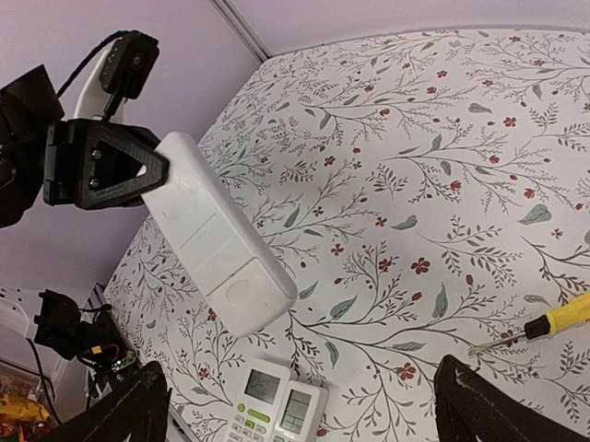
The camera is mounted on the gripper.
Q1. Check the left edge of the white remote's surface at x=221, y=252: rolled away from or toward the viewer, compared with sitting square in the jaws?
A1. away from the viewer

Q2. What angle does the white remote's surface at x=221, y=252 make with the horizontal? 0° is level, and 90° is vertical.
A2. 39°

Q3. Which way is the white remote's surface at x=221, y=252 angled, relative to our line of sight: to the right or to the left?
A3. to the left

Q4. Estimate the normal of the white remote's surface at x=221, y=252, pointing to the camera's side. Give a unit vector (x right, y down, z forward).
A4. (-0.34, 0.08, -0.94)

